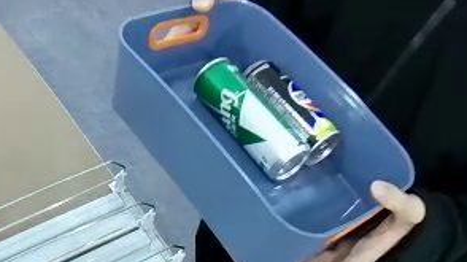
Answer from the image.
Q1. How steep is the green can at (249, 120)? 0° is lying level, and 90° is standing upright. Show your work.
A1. Ends: upper (204, 66); lower (292, 175)
Axis, lower to upper (right, down, forward): (-0.58, -0.73, 0.36)
Up: (0.30, -0.65, -0.70)
Result: 3 degrees

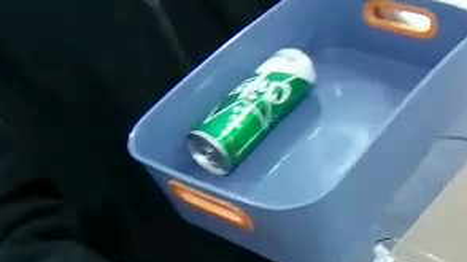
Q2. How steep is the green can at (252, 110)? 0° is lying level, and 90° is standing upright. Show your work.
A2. Ends: upper (308, 57); lower (200, 166)
Axis, lower to upper (right, down, forward): (0.64, -0.67, 0.38)
Up: (-0.28, -0.71, -0.65)
Result: 3 degrees

